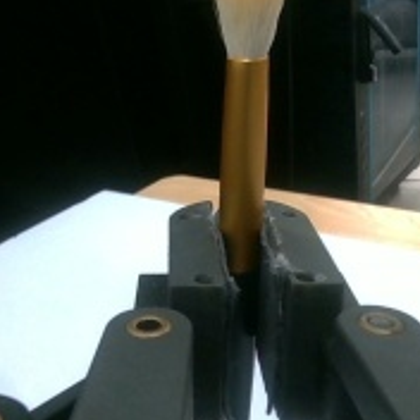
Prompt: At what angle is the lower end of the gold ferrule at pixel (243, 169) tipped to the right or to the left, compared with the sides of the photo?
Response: left by 2 deg

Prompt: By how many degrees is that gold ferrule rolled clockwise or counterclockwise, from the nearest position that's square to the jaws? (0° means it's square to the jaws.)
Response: CW by 1 deg

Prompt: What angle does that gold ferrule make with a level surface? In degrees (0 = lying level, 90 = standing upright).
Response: 71 deg

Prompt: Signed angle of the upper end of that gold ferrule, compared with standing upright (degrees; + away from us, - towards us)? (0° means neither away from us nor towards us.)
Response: 15

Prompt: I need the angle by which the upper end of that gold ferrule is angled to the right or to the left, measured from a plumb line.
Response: right by 11 deg

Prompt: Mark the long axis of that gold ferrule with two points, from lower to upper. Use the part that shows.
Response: (239, 273) and (248, 58)

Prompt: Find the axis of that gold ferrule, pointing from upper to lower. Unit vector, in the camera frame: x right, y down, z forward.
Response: [-0.03, 0.99, 0.16]

